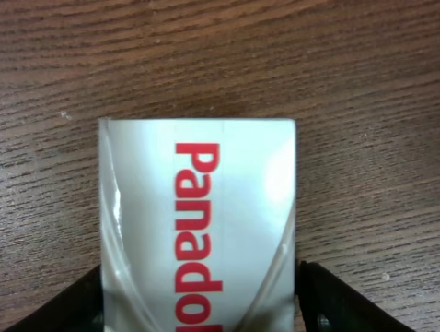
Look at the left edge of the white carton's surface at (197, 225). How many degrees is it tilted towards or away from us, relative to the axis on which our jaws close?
towards by 5°
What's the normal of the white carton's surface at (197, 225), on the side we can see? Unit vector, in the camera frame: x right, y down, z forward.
(0.10, 0.07, -0.99)
